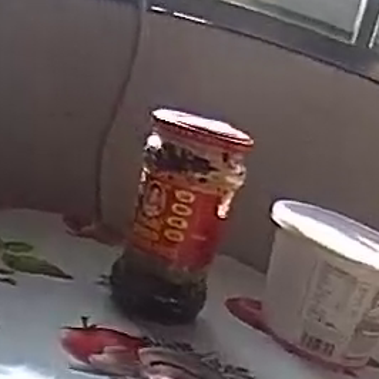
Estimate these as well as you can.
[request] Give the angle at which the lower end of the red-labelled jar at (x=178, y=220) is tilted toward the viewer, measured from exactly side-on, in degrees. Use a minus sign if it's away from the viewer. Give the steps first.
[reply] Ends: lower (x=153, y=324); upper (x=202, y=116)
Axis, upper to lower (right, down, forward): (-0.24, 0.94, 0.23)
Result: -16
